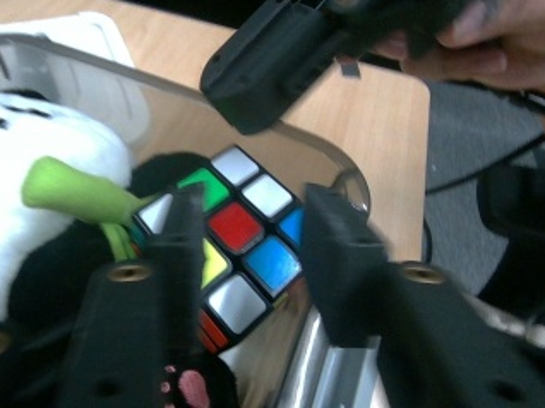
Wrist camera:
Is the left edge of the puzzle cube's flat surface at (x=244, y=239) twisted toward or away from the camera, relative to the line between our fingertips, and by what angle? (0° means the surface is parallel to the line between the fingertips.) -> 3 deg toward
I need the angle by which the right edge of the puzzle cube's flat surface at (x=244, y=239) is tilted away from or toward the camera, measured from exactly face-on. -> 7 deg away
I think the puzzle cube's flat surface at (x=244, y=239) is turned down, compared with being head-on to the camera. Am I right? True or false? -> false
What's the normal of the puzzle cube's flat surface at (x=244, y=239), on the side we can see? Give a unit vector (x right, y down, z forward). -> x=0.17, y=-0.54, z=-0.82
